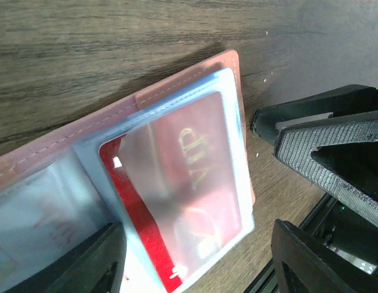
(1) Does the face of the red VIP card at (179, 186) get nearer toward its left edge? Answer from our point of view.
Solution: Yes
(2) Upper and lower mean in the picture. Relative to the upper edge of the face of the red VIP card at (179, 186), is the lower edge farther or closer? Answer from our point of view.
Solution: Farther
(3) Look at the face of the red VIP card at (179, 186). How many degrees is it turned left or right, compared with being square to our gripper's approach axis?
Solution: Right by 38°
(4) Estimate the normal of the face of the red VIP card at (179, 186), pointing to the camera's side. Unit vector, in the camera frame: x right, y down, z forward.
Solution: [0.59, 0.25, -0.77]
